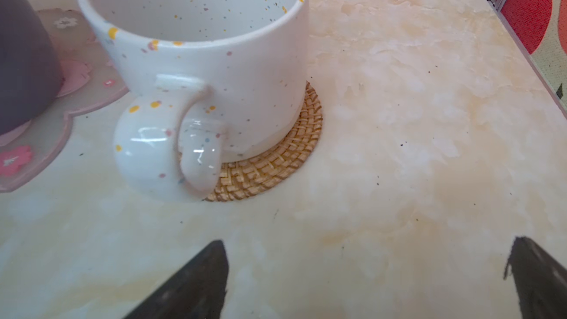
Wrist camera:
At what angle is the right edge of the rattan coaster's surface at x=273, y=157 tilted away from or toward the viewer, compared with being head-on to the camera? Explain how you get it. Normal (right, down, forward): (-0.05, -0.50, -0.86)
Result: 5° toward
